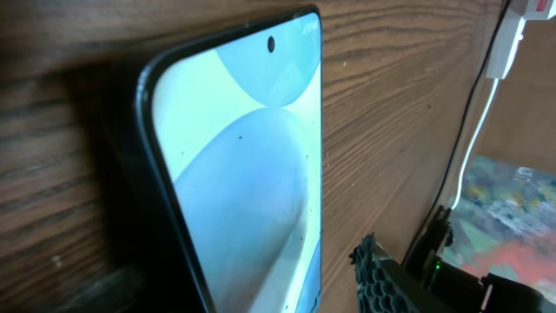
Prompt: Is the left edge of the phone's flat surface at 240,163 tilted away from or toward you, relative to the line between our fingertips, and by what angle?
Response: 56 degrees toward me.

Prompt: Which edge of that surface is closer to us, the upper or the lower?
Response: The upper edge.

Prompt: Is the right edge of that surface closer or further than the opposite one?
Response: Further.

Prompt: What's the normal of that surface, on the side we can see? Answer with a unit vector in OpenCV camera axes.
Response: [0.83, 0.23, -0.51]

